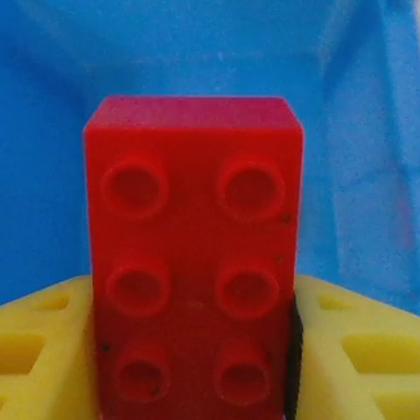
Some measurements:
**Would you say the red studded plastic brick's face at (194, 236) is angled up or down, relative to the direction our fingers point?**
up

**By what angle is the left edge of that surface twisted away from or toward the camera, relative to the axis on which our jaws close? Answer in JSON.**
{"direction": "away", "degrees": 1}

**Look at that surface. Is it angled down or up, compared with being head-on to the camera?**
down

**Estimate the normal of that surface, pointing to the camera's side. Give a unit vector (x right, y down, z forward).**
[0.02, 0.42, -0.91]

